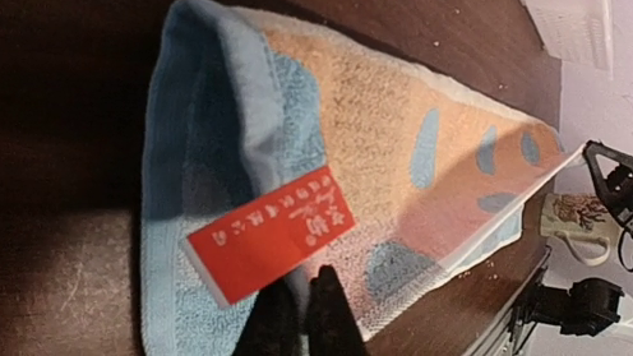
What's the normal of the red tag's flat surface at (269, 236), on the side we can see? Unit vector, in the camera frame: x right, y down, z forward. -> x=0.42, y=-0.12, z=-0.90
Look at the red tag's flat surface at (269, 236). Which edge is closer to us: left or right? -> left
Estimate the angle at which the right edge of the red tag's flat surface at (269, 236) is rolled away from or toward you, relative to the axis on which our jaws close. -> away by 22°
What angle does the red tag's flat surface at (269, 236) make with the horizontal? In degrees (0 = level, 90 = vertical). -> 30°
